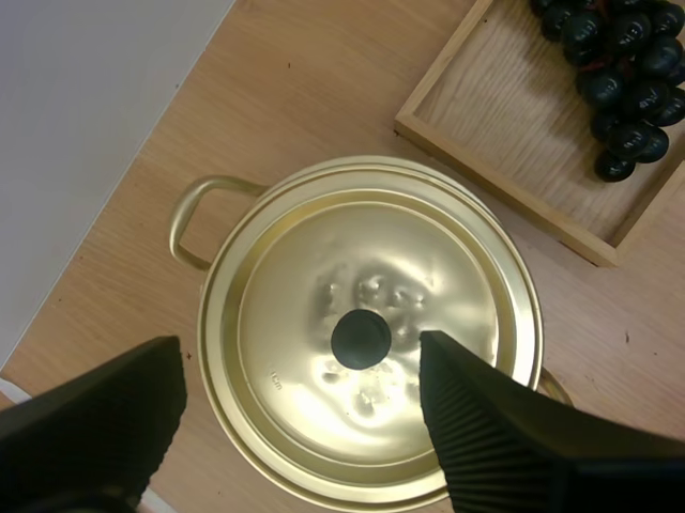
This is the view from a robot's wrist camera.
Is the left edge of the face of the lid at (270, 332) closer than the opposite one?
no

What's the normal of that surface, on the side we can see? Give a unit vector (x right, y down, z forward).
[-0.12, 0.01, -0.99]

